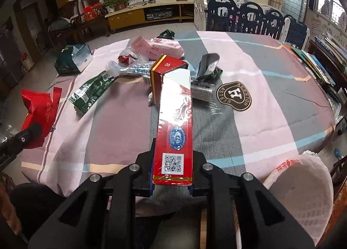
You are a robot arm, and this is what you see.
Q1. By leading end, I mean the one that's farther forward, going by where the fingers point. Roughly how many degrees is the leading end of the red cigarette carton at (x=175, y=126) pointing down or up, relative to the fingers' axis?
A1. 45° up

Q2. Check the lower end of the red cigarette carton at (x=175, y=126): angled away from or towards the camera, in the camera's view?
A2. Towards the camera

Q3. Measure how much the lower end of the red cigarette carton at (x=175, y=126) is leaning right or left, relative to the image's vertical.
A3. 2° left

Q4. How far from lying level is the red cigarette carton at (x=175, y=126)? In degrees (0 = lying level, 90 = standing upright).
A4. 7°

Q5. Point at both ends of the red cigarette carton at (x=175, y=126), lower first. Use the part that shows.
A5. (x=173, y=185) and (x=176, y=68)

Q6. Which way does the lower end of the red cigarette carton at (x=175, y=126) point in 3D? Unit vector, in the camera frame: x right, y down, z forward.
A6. x=-0.03, y=0.92, z=-0.40

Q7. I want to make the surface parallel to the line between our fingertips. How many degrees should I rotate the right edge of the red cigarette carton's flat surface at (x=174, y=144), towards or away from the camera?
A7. Turn it 2° towards the camera

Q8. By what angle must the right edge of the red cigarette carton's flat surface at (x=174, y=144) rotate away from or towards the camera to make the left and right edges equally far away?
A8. Turn it 3° towards the camera

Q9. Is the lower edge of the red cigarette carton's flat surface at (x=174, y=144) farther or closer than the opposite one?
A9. Closer

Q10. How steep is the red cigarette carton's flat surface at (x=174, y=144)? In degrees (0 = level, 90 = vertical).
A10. 10°

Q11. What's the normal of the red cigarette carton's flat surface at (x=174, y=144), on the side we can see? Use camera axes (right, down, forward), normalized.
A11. x=0.05, y=-0.38, z=-0.92

